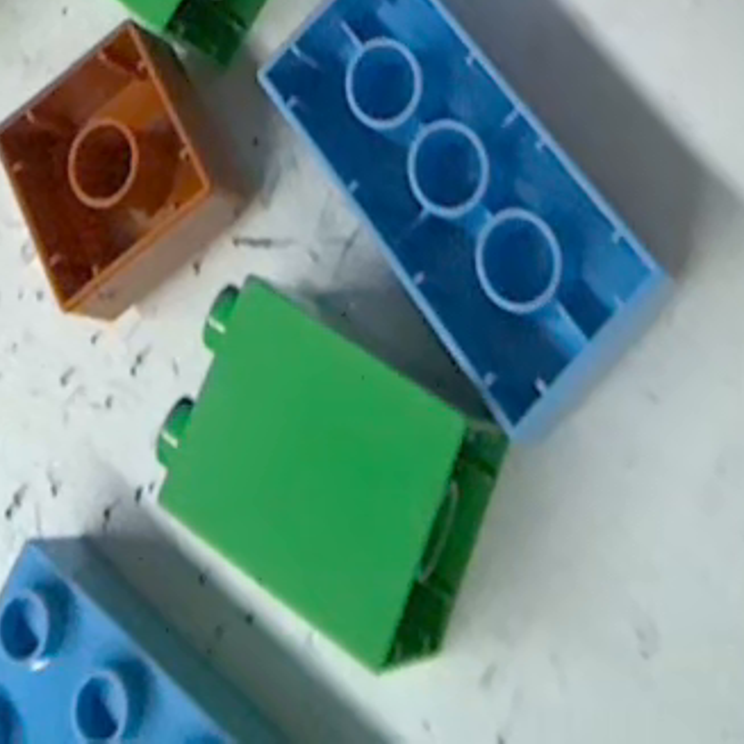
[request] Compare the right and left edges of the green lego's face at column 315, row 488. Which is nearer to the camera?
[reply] the right edge
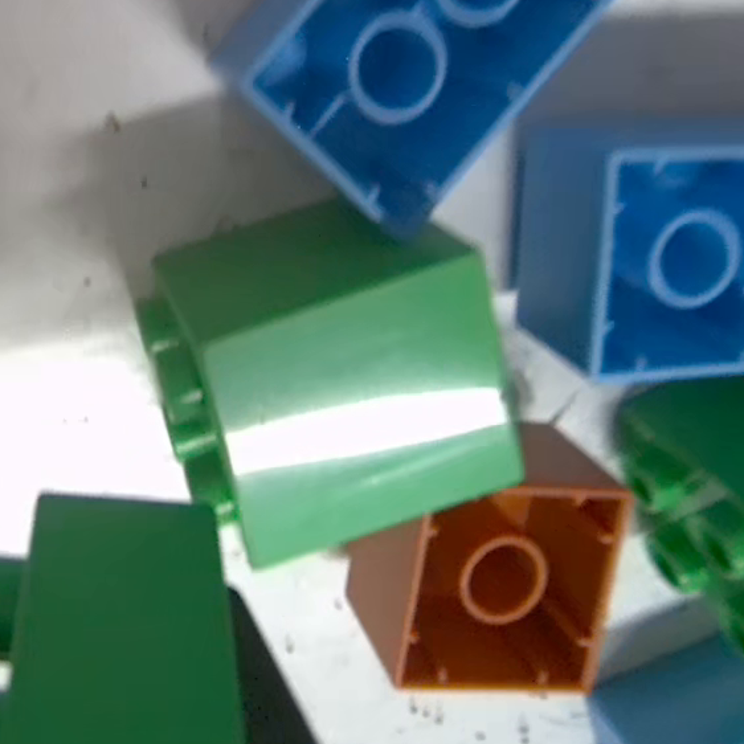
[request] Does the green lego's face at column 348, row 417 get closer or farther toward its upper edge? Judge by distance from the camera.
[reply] closer
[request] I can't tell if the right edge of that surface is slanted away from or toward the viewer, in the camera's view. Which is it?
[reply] away from the viewer
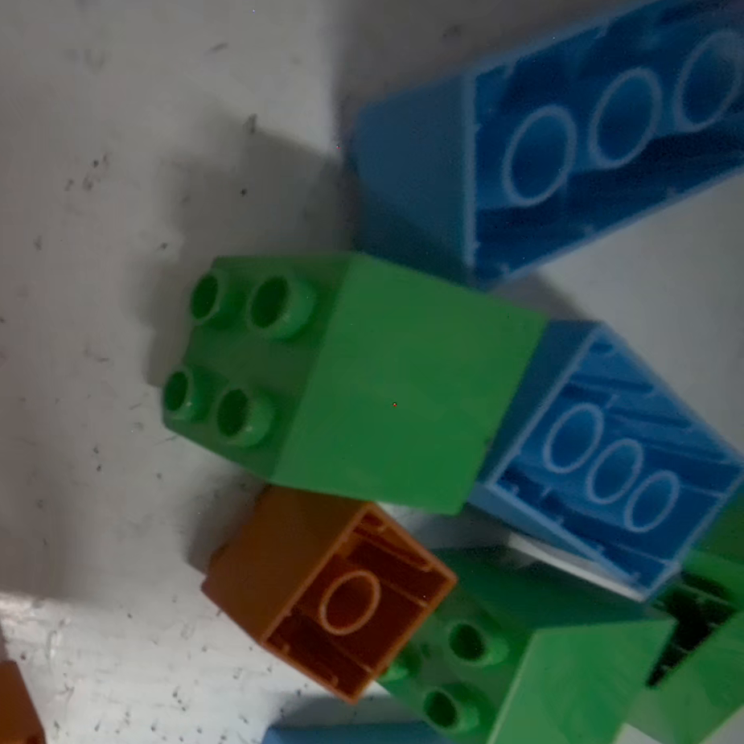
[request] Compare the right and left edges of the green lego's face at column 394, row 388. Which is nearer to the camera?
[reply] the left edge
